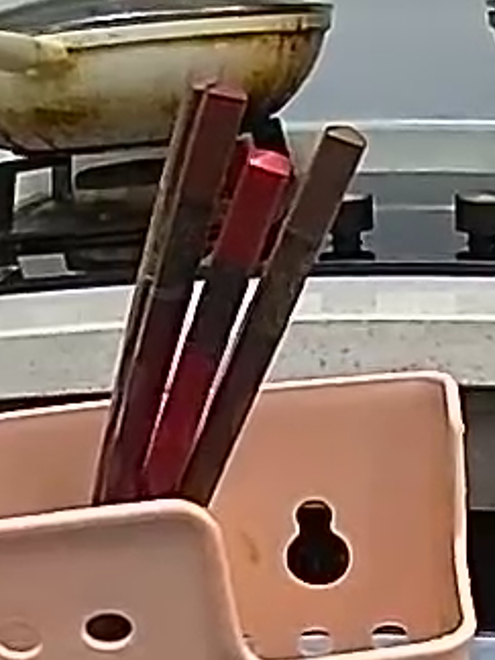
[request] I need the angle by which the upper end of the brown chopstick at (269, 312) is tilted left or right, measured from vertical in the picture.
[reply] 23° right
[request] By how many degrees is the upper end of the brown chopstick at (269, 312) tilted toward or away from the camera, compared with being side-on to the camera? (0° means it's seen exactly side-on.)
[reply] 23° toward the camera
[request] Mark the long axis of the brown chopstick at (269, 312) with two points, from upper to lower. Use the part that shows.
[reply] (350, 126) and (191, 501)
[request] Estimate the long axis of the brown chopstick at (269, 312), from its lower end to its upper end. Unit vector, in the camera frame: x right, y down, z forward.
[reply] x=0.34, y=-0.85, z=-0.40
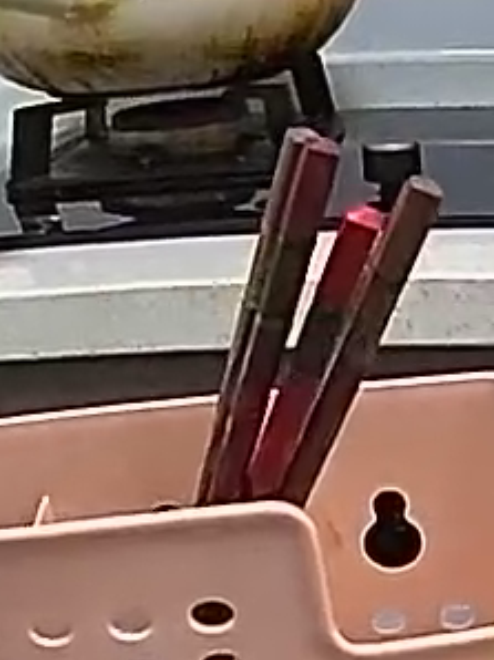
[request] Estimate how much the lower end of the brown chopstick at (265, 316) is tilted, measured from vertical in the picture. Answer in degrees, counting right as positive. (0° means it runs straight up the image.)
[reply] -14
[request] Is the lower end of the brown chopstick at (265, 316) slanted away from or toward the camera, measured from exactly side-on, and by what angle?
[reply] 25° away from the camera
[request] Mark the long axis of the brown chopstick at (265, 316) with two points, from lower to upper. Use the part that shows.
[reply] (218, 507) and (312, 127)
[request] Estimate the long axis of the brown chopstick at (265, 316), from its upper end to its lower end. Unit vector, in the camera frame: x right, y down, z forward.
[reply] x=-0.21, y=0.88, z=0.43
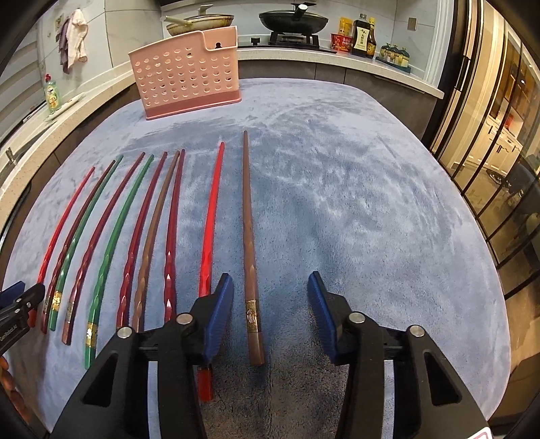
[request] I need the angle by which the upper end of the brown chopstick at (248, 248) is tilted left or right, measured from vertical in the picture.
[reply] 3° left
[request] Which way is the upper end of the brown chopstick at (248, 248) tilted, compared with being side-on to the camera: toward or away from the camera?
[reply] away from the camera
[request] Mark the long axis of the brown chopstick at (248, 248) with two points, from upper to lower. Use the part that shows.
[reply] (245, 130) and (257, 365)
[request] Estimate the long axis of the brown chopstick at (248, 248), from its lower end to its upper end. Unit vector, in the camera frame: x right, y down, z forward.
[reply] x=-0.10, y=-0.78, z=0.62
